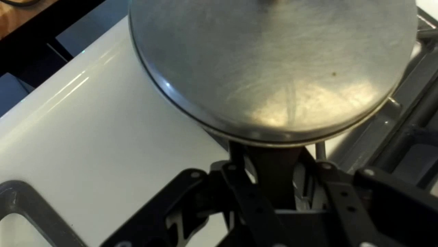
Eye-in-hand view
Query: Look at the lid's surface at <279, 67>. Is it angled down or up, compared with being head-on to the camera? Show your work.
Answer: Normal (right, down, forward): (0.03, -0.12, -0.99)
Result: Up
